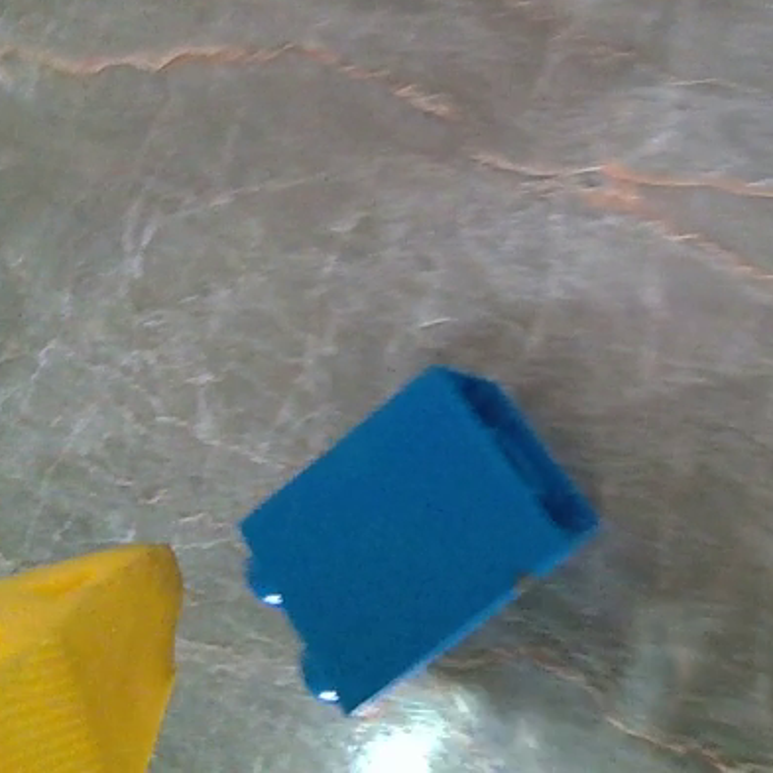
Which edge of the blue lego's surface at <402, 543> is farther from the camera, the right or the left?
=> left
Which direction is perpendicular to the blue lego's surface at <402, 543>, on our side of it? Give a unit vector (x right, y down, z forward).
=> (-0.41, -0.09, -0.91)
